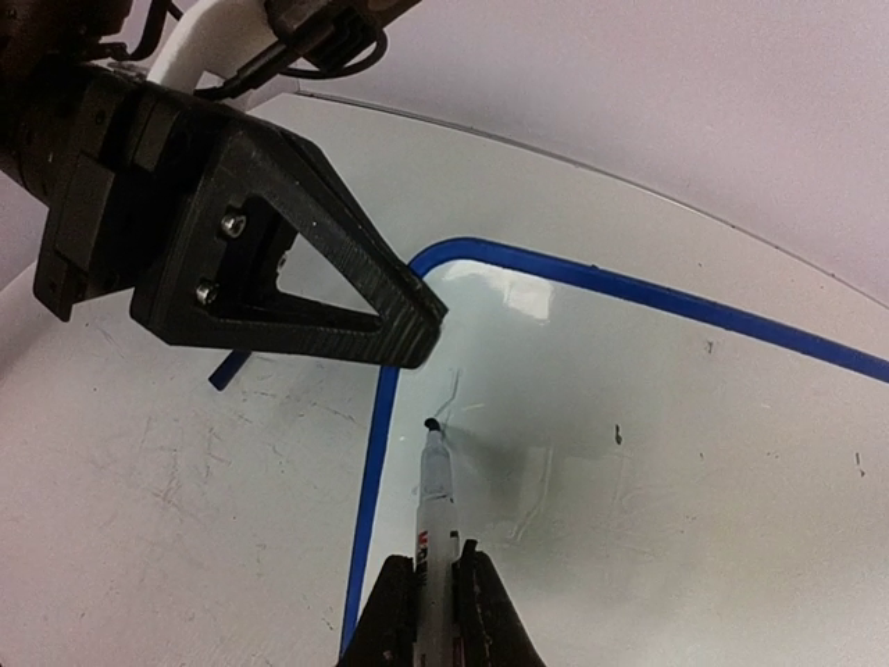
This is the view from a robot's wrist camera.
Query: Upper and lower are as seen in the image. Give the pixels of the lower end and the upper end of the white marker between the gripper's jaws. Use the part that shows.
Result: (436, 666) and (436, 419)
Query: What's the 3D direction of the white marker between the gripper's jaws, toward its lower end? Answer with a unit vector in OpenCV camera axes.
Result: (0.02, 0.34, -0.94)
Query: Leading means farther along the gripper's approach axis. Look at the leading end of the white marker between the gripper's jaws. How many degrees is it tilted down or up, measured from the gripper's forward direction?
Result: 7° down
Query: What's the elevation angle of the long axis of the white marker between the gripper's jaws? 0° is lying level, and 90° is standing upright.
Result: 30°
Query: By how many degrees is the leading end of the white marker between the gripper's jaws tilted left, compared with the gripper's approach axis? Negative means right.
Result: 0
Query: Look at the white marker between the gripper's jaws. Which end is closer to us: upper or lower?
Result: The lower end
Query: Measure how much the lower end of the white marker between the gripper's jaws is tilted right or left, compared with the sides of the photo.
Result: 0°
